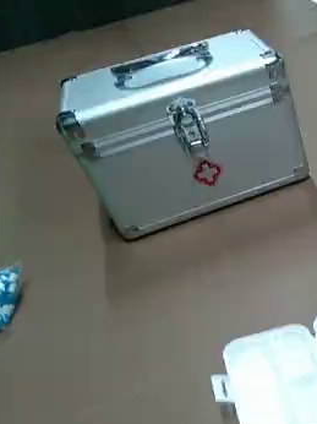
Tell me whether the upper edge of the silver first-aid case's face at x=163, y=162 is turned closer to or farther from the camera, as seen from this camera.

closer

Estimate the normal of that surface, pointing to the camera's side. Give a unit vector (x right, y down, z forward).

(0.08, 0.46, -0.89)

